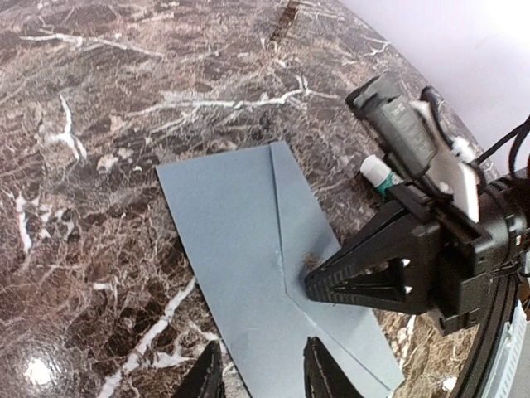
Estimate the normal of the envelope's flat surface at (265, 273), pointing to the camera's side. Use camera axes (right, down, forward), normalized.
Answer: x=0.36, y=-0.45, z=-0.81
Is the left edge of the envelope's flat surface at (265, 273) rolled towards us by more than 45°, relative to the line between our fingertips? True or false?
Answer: false
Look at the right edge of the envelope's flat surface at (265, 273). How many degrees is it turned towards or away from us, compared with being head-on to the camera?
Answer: away by 22°
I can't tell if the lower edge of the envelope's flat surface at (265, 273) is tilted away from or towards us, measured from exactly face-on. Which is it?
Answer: towards
